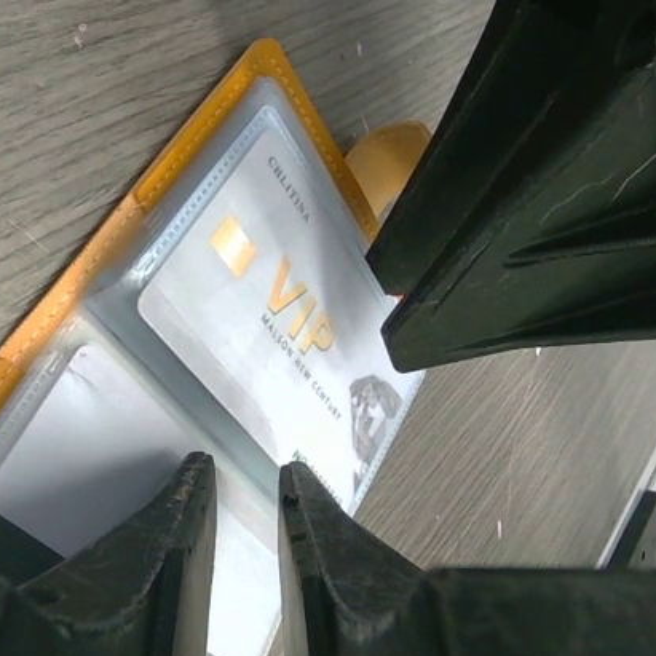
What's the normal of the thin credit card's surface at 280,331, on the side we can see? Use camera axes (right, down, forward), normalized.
[0.76, 0.03, -0.65]
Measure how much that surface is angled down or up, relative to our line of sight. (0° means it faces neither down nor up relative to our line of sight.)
down by 2 degrees
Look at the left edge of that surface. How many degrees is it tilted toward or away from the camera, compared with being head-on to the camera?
toward by 45 degrees
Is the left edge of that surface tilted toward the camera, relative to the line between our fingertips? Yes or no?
yes
